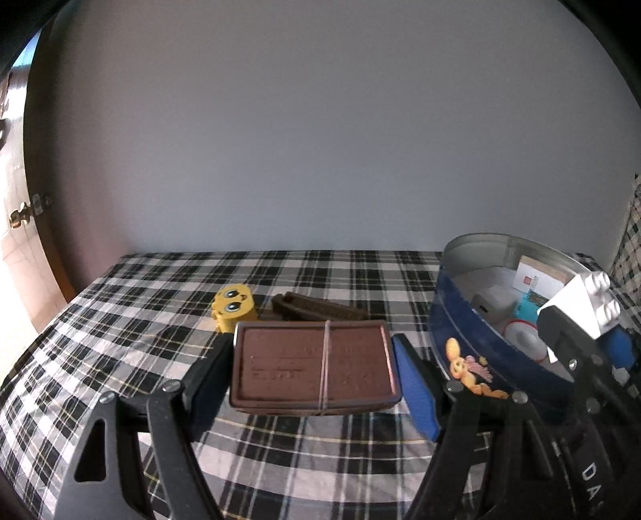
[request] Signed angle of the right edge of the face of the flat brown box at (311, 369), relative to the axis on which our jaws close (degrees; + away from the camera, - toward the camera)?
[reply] 1
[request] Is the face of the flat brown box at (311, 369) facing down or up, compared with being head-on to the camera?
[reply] Up.
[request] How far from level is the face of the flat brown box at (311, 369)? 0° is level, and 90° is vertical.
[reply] 20 degrees.
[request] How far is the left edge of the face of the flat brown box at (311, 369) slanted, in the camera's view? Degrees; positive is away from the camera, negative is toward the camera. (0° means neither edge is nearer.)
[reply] -1
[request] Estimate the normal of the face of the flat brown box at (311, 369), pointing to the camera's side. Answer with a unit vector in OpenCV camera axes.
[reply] (0.05, -0.68, -0.73)
